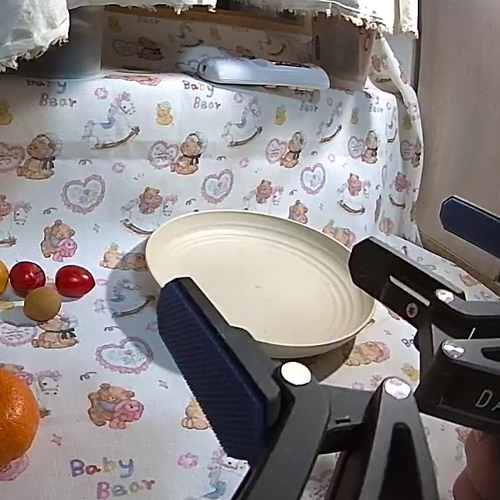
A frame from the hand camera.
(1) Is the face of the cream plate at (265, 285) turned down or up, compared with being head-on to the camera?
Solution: up
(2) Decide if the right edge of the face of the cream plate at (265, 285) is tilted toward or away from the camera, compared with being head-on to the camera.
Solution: away
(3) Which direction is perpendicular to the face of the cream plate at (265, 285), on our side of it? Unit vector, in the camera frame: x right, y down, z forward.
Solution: x=0.25, y=-0.85, z=-0.46
